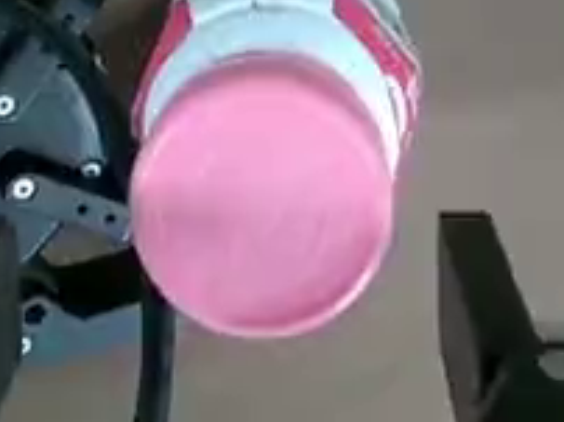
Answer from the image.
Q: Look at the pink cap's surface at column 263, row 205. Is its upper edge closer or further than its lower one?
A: Closer
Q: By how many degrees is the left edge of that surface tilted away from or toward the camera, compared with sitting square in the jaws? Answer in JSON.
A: {"direction": "toward", "degrees": 2}
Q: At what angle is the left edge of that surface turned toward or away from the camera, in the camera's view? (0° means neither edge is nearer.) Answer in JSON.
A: {"direction": "none", "degrees": 0}
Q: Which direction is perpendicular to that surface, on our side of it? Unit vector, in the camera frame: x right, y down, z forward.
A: (0.01, 0.17, -0.99)
